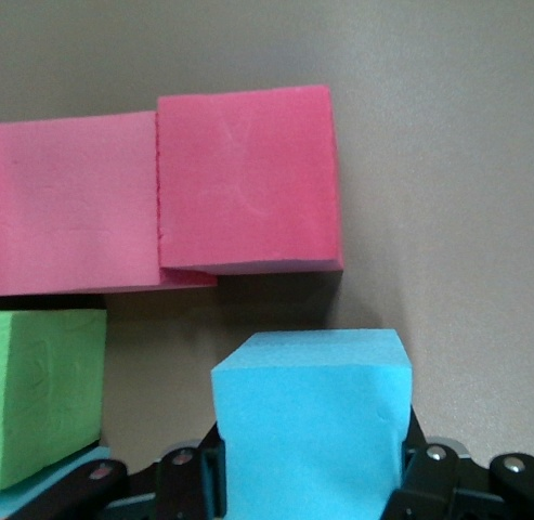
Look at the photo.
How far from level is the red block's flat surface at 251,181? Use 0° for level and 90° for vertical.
2°
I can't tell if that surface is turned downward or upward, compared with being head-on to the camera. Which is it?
Up
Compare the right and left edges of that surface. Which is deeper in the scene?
Left
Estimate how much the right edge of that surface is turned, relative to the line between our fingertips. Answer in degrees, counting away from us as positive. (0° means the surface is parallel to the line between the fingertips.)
-3
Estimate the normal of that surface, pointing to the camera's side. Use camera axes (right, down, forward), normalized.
(-0.24, -0.08, -0.97)
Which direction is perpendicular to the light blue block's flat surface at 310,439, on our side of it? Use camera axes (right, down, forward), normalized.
(-0.24, 0.04, -0.97)
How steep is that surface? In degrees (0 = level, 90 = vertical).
8°
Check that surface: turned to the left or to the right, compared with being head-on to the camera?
Left
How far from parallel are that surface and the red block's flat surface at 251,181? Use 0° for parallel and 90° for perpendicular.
7°
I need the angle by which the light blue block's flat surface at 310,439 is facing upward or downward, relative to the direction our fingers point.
4° up
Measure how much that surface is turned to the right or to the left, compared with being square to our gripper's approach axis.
3° left
